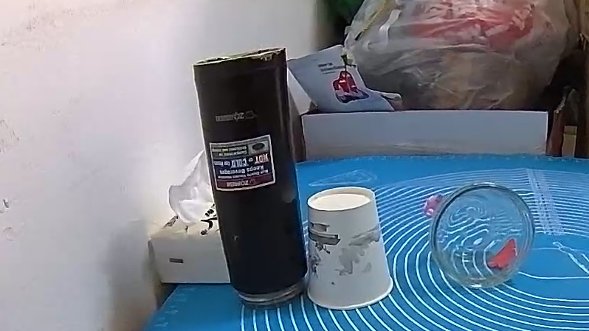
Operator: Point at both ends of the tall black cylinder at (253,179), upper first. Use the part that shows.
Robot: (244,52) and (271,305)
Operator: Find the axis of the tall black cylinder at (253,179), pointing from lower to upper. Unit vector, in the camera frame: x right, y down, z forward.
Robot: (-0.09, -0.96, -0.25)
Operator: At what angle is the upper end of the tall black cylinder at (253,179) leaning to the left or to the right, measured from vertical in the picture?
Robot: 6 deg left
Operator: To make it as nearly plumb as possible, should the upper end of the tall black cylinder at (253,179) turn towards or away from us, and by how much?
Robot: 0 deg
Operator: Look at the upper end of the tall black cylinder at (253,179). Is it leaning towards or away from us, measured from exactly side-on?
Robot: towards
